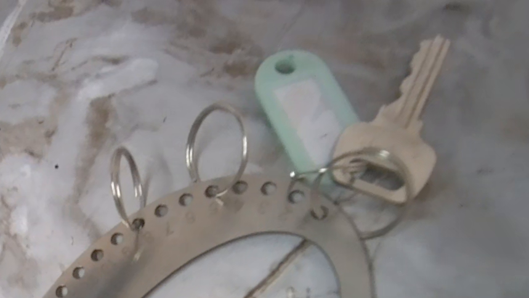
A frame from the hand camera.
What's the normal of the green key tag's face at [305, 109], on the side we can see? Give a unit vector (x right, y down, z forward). [0.14, -0.65, -0.74]
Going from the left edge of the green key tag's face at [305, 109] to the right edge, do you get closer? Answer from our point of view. No
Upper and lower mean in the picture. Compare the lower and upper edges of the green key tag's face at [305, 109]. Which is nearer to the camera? Lower
